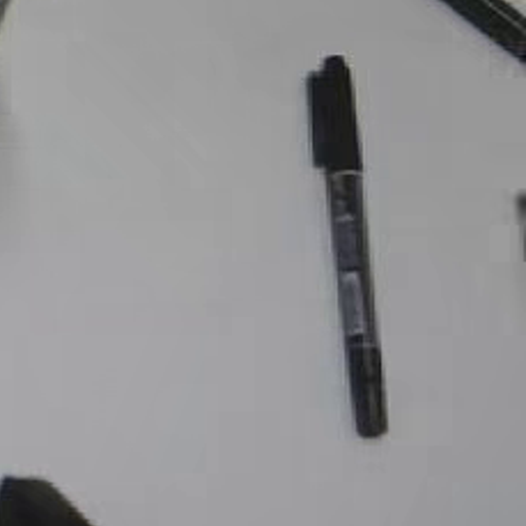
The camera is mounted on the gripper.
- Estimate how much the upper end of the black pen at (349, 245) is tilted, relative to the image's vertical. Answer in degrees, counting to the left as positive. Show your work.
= Ends: upper (326, 57); lower (373, 435)
Result: 7
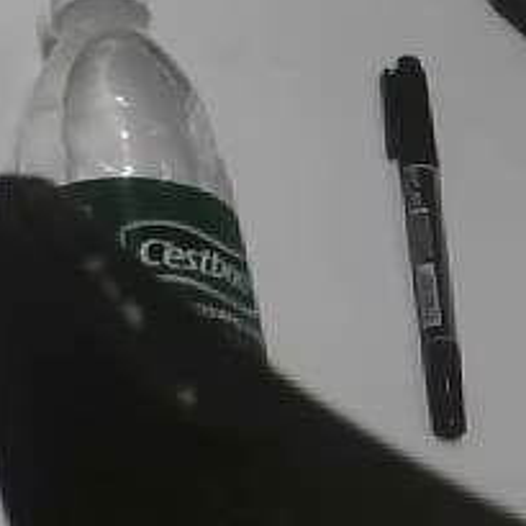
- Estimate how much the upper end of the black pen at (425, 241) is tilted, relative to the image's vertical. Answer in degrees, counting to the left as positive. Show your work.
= Ends: upper (401, 57); lower (450, 437)
Result: 7
